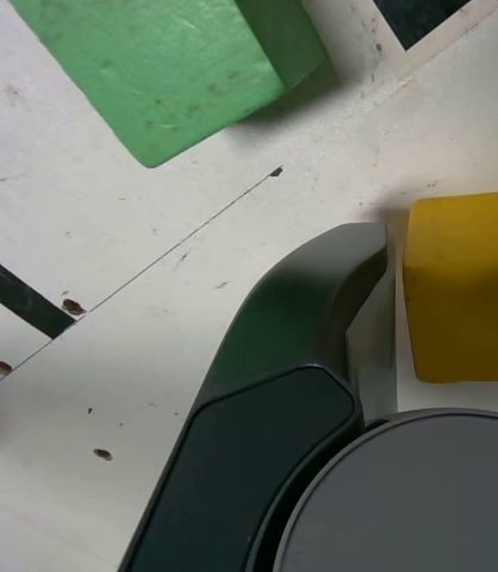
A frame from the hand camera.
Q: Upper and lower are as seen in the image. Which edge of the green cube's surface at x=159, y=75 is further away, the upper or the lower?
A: lower
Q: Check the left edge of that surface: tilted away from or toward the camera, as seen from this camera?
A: away
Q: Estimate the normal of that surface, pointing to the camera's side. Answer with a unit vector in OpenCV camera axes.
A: x=-0.32, y=0.57, z=-0.76
